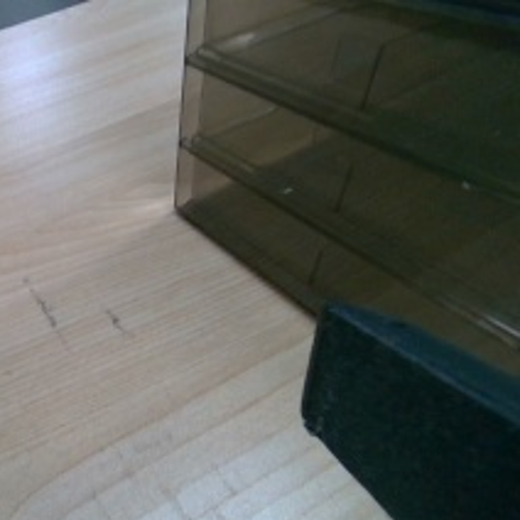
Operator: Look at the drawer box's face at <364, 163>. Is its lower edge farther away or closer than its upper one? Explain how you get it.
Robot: Normal (right, down, forward): [-0.70, 0.40, -0.59]
Result: Farther away
